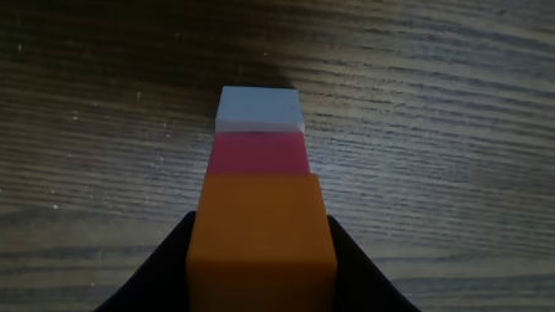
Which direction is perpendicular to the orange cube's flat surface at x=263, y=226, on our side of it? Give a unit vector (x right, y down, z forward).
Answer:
x=0.07, y=-0.82, z=-0.57
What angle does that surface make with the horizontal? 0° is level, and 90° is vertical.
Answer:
85°
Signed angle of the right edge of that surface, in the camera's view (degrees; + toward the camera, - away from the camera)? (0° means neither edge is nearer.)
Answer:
-4
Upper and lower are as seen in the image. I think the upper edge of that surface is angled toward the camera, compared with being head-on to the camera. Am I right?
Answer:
nope
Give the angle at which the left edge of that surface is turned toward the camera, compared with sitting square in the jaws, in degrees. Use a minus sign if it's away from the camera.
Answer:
1
